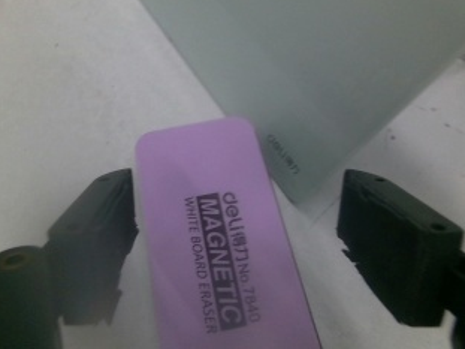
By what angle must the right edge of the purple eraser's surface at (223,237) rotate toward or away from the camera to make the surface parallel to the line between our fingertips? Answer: turn it 2 deg away from the camera
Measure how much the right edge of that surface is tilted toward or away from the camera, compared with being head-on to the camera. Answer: 1 deg away from the camera
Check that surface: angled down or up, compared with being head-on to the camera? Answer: up
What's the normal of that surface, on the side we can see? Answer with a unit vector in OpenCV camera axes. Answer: [0.05, -0.41, -0.91]
